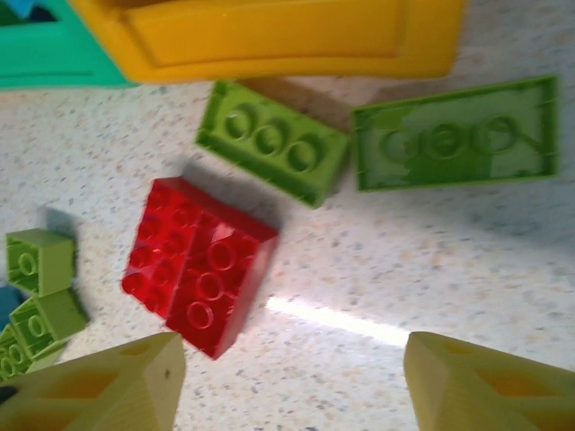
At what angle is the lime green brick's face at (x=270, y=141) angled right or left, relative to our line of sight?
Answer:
Left by 25 degrees
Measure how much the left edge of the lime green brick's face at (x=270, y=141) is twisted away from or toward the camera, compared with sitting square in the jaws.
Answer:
Away by 22 degrees
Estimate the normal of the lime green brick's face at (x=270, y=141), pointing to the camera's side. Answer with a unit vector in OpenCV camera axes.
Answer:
(-0.38, 0.12, -0.92)
